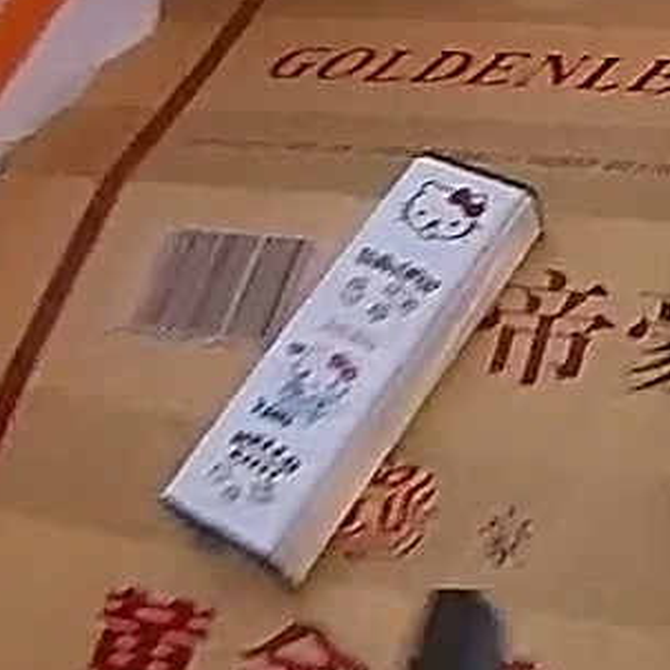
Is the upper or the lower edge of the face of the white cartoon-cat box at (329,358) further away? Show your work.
Normal (right, down, forward): (-0.30, -0.56, -0.77)
Result: Upper.
